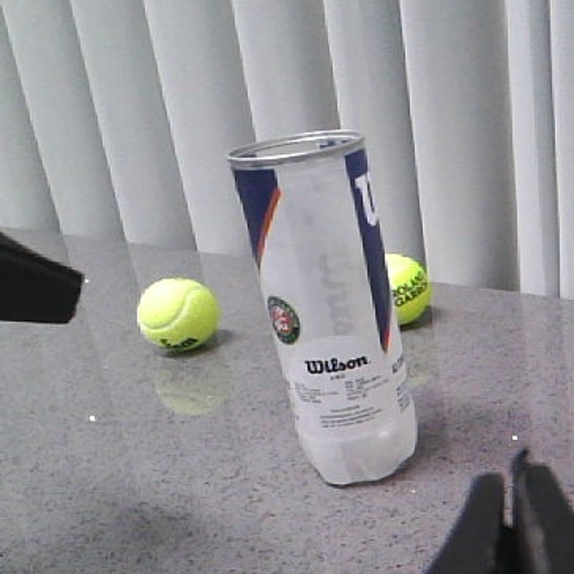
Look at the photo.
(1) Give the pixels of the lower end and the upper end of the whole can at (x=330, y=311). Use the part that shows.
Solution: (x=369, y=481) and (x=290, y=136)
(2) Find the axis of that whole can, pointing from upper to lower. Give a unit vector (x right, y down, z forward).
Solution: (0.21, 0.92, 0.34)
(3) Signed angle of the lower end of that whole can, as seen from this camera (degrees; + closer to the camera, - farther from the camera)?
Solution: -23
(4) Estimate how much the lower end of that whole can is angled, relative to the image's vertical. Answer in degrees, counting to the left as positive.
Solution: -13
